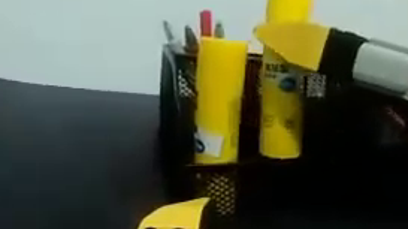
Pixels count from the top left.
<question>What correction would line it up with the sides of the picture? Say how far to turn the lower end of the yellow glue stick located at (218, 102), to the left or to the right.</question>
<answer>turn it right by 5°</answer>
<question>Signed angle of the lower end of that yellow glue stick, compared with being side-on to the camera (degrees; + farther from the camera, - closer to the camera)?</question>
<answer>12</answer>
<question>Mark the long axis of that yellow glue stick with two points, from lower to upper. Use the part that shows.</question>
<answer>(214, 165) and (226, 39)</answer>
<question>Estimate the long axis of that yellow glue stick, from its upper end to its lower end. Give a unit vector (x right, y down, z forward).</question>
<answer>[-0.09, 0.97, 0.24]</answer>
